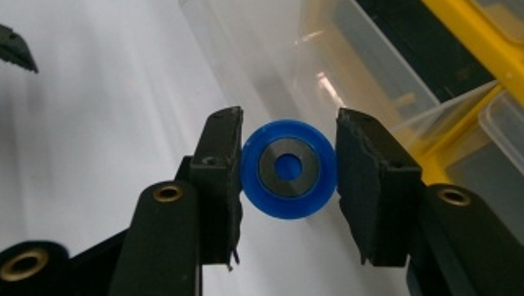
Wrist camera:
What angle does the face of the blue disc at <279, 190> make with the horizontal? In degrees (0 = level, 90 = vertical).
27 deg
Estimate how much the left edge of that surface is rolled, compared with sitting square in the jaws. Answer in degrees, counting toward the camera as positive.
-3
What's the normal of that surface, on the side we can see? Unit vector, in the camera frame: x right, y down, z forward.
[-0.02, 0.06, -1.00]
